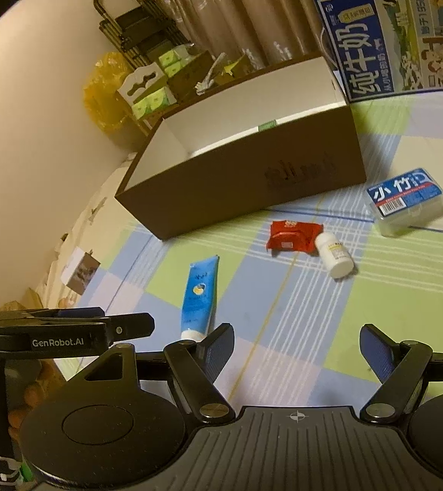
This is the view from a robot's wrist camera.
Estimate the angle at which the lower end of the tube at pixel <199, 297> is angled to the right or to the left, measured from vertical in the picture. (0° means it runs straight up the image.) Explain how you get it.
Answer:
Ends: lower <194, 341>; upper <206, 253>
Result: 8 degrees left
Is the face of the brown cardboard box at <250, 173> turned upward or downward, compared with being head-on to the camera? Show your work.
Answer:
Normal (right, down, forward): [-0.10, 0.82, -0.57]
Result: down
